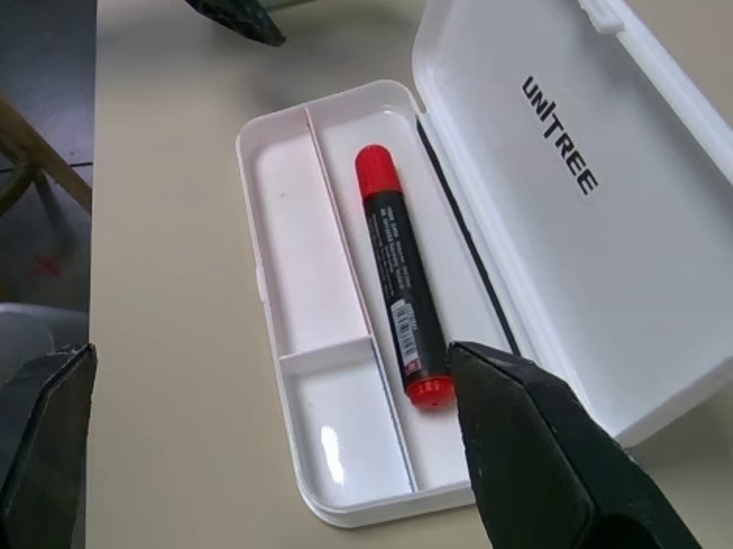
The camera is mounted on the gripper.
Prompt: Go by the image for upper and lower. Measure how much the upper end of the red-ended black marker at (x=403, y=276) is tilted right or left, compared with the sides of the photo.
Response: 14 degrees left

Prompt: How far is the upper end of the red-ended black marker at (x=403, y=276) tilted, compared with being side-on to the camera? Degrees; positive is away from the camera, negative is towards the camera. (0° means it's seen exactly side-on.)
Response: 35

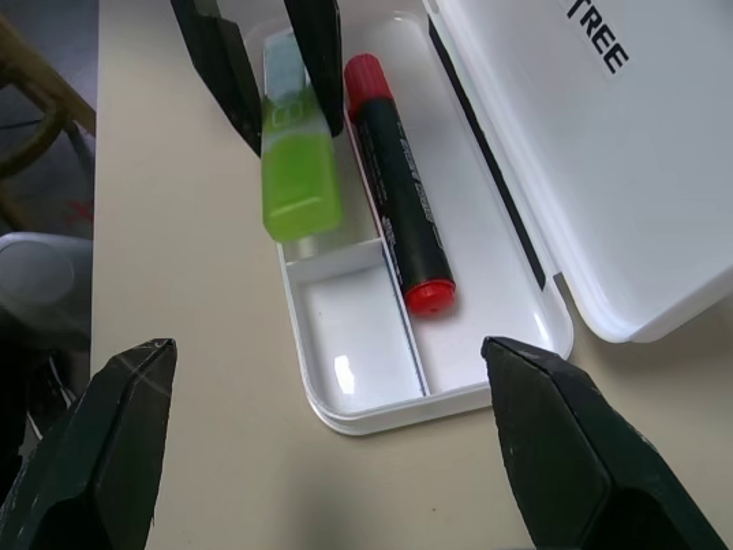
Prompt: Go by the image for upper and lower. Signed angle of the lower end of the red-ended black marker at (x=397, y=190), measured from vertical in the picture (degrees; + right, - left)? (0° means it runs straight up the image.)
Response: 18

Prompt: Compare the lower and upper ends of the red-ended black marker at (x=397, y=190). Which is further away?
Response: upper

